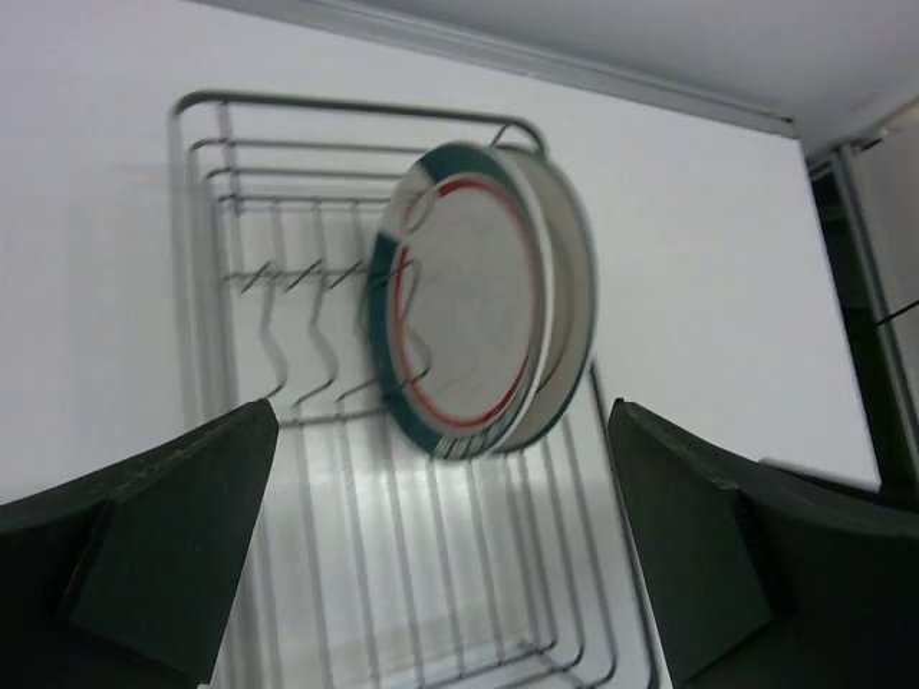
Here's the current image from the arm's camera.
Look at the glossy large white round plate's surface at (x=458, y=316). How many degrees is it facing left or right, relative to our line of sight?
52° left
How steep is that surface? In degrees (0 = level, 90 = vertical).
75°
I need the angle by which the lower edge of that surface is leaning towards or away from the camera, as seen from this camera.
4° towards the camera
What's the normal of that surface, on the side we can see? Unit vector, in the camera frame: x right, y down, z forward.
(-0.79, -0.01, -0.62)
